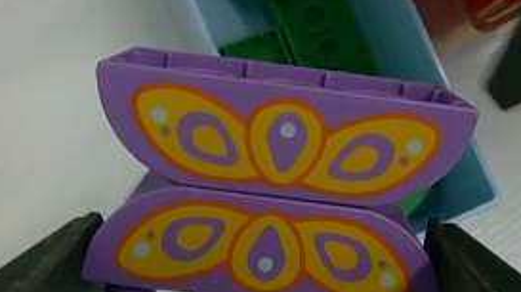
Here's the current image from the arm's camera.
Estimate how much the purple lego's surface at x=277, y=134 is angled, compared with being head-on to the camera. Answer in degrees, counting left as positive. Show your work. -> Normal (right, down, forward): (-0.03, 0.21, -0.98)
Result: 1
